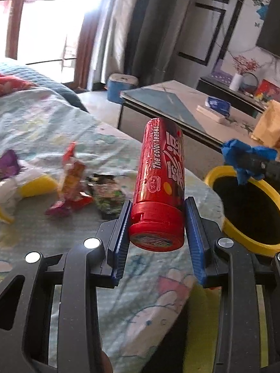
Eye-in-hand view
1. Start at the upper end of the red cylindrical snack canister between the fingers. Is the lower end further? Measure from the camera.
Nope
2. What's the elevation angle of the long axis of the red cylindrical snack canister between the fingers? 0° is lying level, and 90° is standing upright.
13°
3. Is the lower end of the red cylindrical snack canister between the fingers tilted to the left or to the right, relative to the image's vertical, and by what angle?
3° to the left
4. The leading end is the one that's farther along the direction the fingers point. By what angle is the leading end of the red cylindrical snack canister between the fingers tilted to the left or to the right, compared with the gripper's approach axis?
4° to the right
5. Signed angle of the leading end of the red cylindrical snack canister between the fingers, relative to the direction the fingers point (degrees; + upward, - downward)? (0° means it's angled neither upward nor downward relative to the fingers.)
34
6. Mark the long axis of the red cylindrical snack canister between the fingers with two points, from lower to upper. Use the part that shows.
(157, 252) and (163, 118)
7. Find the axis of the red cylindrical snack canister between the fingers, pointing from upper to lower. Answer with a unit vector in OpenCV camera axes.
[-0.10, 0.83, -0.54]
